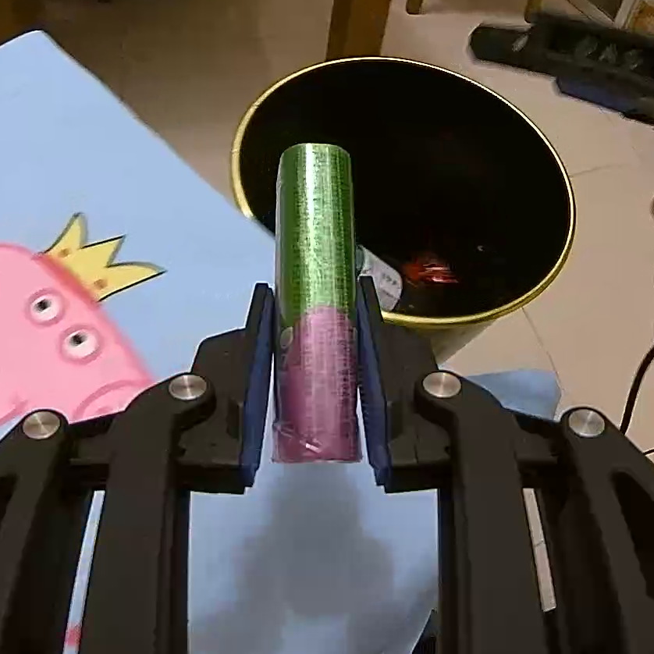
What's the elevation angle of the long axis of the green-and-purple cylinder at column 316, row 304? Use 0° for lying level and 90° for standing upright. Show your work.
Ends: upper column 316, row 143; lower column 315, row 463
Axis, lower to upper (right, down, forward): [-0.01, -0.97, 0.23]
Up: [0.10, -0.42, -0.90]
Result: 12 degrees
